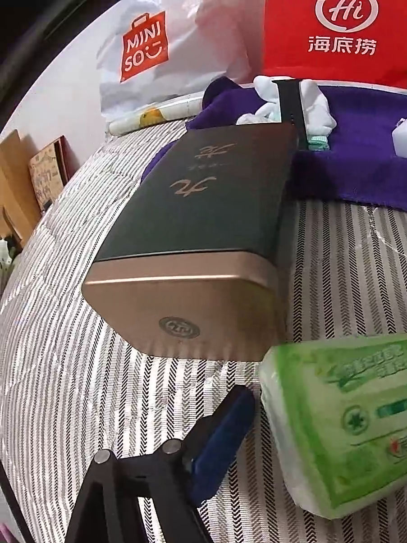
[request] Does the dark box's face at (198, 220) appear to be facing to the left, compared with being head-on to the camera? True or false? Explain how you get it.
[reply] Normal (right, down, forward): [-0.29, -0.62, -0.73]
Result: true
